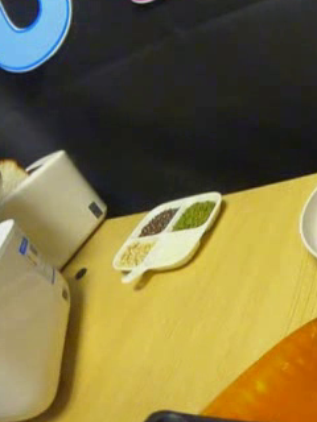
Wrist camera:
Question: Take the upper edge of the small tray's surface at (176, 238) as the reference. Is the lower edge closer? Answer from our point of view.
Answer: yes

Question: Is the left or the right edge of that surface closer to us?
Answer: right

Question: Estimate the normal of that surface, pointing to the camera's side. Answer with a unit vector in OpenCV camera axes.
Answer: x=-0.57, y=-0.75, z=-0.34

